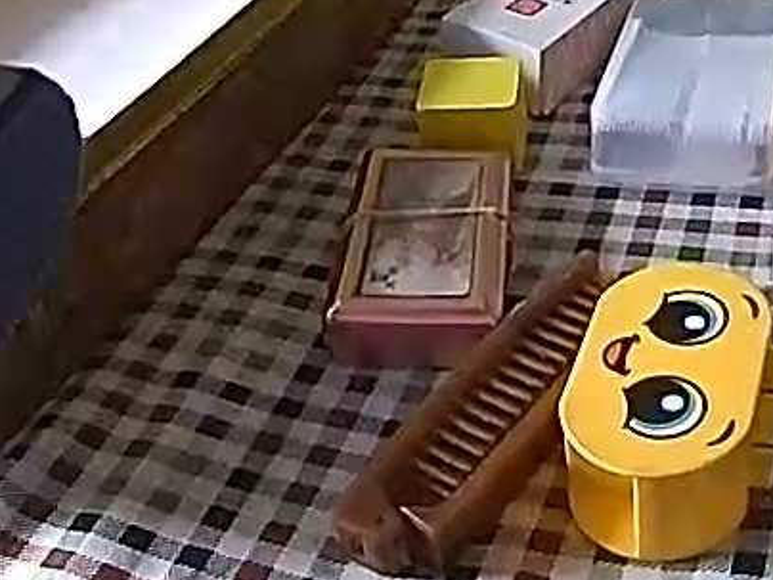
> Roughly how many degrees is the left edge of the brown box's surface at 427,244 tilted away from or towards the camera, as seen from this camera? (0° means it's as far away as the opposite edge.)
6° away.
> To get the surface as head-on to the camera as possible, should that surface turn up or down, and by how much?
Turn it 51° down.
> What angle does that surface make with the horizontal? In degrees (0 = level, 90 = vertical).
3°.
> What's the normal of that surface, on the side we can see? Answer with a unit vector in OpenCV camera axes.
(-0.09, -0.75, -0.66)
